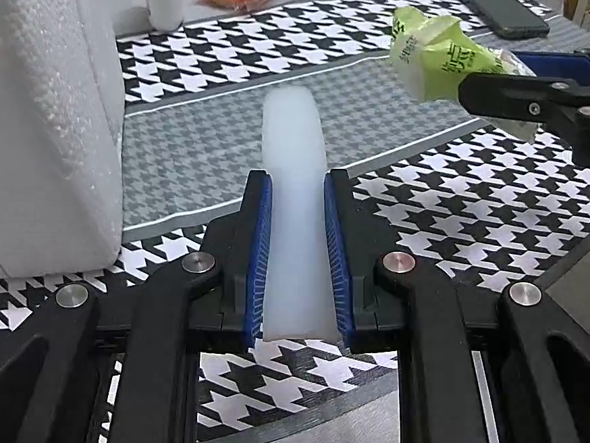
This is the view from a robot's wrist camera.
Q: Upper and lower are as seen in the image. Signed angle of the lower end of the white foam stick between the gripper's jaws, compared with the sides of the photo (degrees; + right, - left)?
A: 3
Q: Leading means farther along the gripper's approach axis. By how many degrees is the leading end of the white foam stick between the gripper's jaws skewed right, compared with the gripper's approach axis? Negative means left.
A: -2
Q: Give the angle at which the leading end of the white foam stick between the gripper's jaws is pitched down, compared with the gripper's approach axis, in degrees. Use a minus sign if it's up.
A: -20
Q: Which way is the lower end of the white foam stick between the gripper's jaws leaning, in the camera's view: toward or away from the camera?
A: toward
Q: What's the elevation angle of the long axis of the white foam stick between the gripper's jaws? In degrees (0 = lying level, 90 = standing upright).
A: 2 degrees
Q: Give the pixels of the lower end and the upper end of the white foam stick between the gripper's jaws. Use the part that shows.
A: (x=305, y=345) and (x=289, y=85)
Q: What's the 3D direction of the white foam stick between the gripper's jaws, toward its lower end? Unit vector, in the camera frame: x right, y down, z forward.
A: (0.05, 0.83, -0.56)
